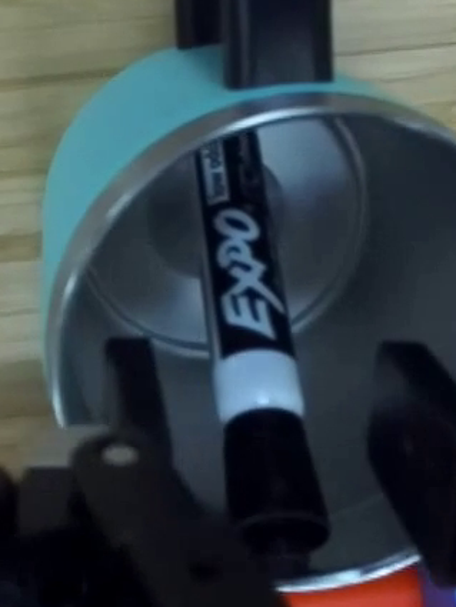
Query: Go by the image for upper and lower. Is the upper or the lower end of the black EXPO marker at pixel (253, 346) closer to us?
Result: lower
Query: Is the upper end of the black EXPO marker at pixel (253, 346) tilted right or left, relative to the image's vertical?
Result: left
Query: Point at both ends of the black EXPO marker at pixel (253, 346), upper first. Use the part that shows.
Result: (221, 136) and (287, 564)
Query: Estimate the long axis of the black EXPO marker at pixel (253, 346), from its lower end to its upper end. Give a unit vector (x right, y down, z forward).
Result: x=-0.12, y=-0.85, z=0.52
